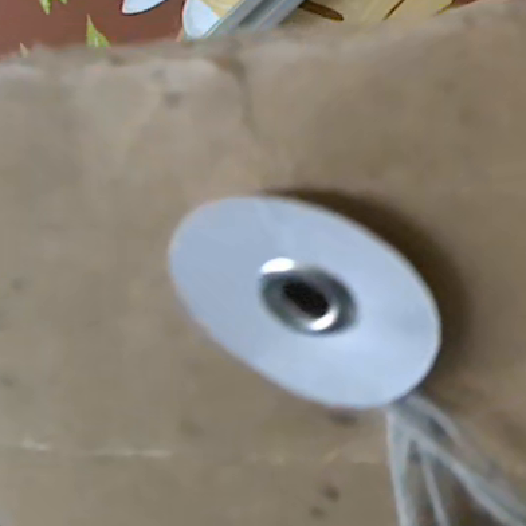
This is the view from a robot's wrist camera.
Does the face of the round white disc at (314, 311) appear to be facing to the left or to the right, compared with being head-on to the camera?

left

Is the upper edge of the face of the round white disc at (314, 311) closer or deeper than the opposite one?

closer

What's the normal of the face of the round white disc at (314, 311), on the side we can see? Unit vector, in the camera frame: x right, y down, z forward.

[-0.39, 0.62, -0.68]

